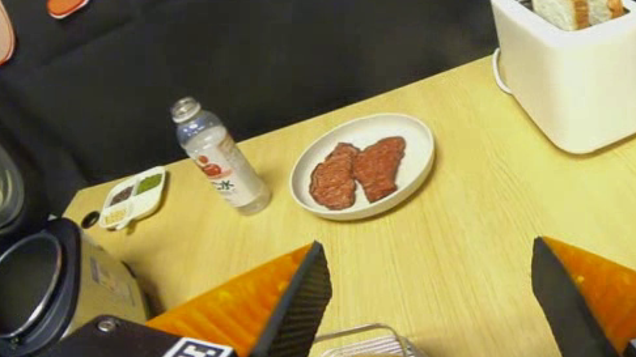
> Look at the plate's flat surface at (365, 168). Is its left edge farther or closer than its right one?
farther
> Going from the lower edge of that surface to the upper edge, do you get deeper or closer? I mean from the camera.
deeper
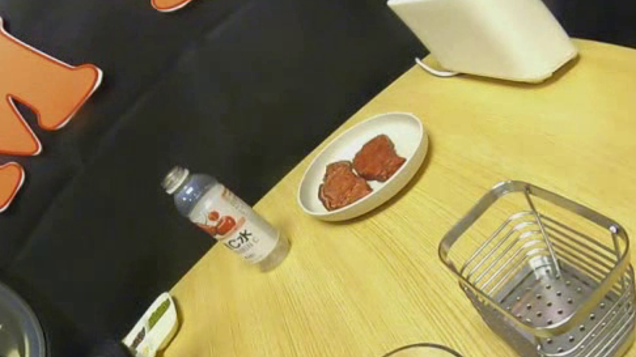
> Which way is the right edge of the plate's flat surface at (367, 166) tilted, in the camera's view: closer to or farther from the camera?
closer
